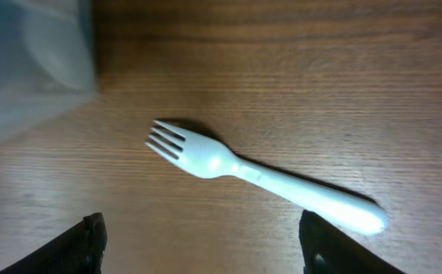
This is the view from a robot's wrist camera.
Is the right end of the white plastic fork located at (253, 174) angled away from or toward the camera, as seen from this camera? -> away
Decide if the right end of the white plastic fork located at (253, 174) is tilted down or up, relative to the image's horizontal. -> down
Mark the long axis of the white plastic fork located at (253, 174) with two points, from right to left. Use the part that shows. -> (386, 226) and (149, 133)
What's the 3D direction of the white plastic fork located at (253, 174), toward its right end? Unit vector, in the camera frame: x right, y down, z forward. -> x=0.92, y=0.36, z=0.12
